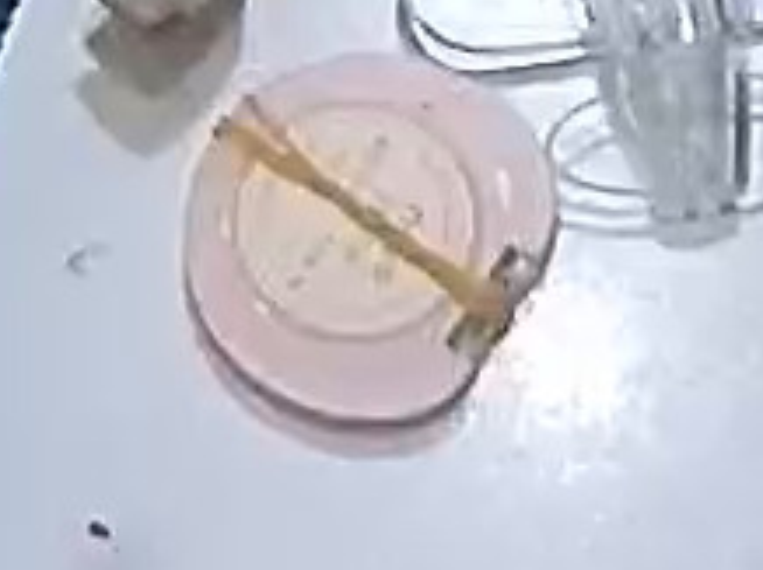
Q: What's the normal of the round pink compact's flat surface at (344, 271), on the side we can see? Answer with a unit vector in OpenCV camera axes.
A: x=-0.15, y=-0.05, z=-0.99
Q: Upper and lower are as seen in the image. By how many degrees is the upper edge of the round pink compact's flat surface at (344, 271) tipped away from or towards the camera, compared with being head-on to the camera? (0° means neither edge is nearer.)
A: 3 deg away
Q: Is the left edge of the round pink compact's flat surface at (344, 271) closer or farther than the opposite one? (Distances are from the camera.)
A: farther
